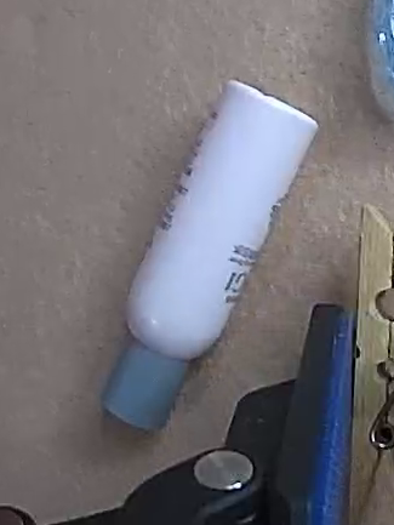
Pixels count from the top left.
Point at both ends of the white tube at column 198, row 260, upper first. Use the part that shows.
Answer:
column 275, row 97 and column 125, row 425
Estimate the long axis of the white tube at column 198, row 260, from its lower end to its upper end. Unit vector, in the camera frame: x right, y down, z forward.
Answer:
x=0.41, y=-0.88, z=-0.23
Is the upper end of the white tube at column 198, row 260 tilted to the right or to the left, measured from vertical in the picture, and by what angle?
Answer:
Right by 25°
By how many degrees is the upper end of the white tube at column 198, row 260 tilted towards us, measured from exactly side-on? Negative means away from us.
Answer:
14
